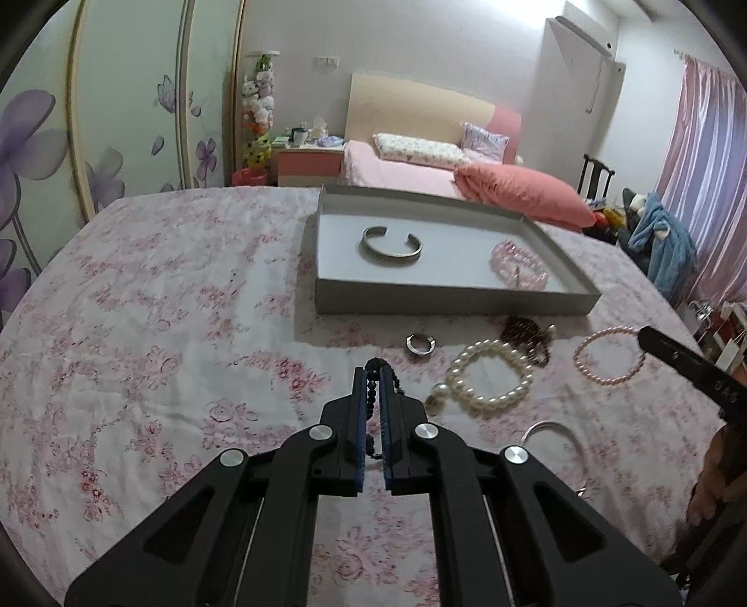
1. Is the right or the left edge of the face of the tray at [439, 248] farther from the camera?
The right edge.
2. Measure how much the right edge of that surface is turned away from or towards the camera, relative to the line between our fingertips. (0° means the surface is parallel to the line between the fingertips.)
7° away from the camera.
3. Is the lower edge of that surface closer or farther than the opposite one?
Closer.
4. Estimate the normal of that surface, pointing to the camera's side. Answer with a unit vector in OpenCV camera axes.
x=0.15, y=-0.72, z=-0.68
